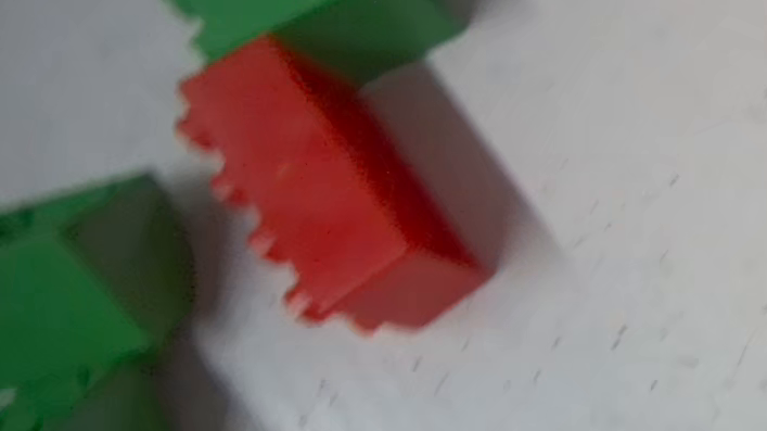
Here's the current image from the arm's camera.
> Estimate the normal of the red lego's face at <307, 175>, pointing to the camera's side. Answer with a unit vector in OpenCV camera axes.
x=-0.53, y=-0.28, z=-0.80
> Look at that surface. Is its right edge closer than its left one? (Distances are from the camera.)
yes
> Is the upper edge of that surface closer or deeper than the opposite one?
deeper
